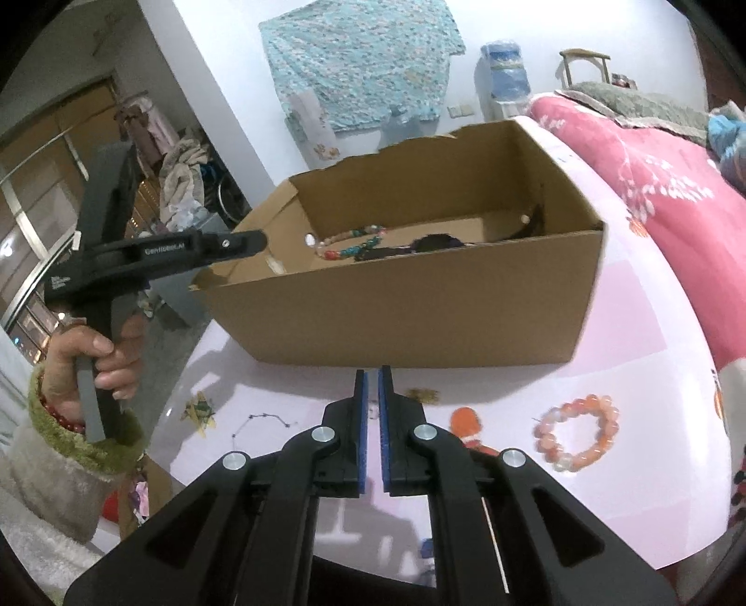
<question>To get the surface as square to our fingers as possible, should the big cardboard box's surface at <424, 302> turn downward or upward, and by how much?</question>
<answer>Turn it upward by 38 degrees.</answer>
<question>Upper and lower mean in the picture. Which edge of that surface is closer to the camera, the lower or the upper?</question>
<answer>The upper edge.</answer>
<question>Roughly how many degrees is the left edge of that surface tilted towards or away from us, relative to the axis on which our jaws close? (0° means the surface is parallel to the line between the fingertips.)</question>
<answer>Away from us by 12 degrees.</answer>
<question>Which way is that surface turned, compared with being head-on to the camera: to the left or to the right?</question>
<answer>To the left.</answer>
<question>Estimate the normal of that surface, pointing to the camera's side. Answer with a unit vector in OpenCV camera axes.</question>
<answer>x=-0.21, y=0.77, z=-0.60</answer>
